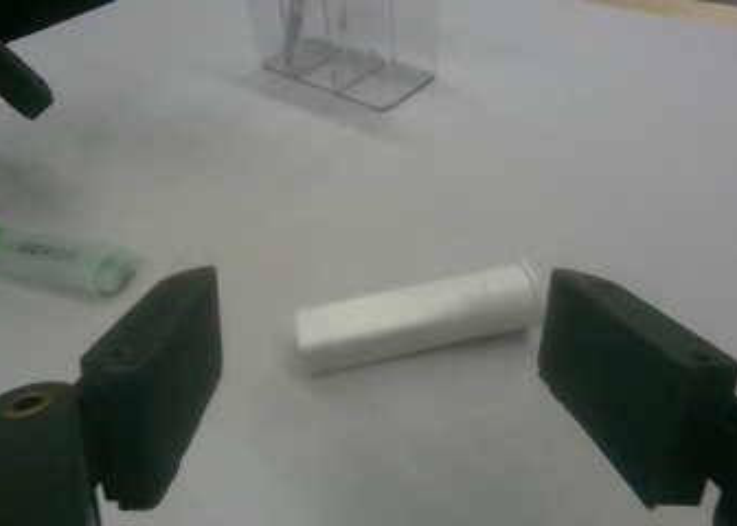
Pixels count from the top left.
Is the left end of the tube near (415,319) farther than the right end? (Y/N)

N

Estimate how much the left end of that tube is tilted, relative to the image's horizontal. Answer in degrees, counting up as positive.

-12

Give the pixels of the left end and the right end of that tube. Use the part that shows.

(296,345) and (541,291)

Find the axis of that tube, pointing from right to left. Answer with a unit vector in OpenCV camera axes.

[-0.97, 0.21, -0.07]

